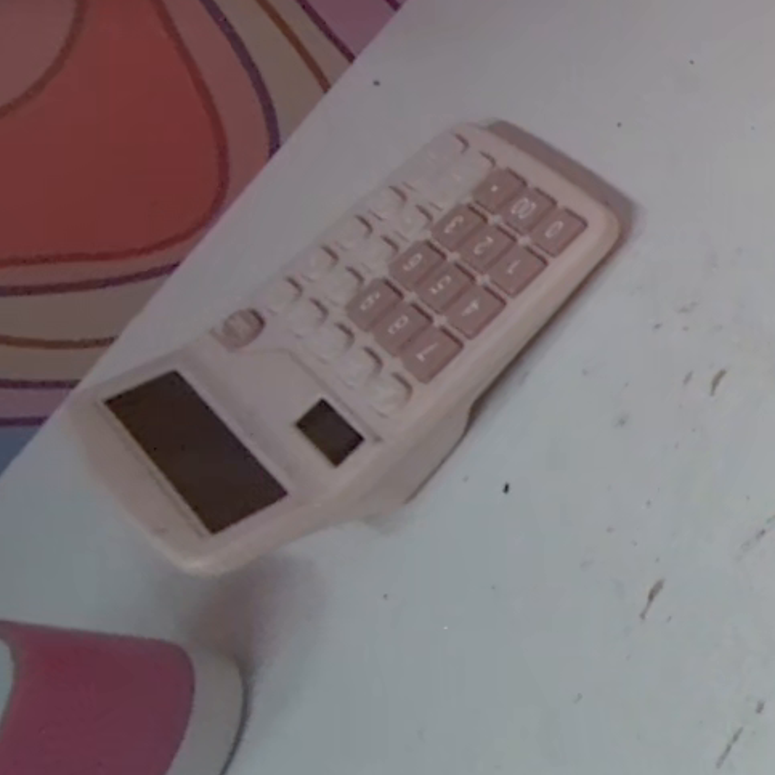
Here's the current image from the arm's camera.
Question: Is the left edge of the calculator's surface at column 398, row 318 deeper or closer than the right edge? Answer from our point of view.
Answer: deeper

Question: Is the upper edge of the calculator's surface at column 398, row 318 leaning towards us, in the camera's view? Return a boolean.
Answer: false

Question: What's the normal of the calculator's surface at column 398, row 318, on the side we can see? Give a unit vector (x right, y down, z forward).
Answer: (-0.66, -0.50, -0.56)

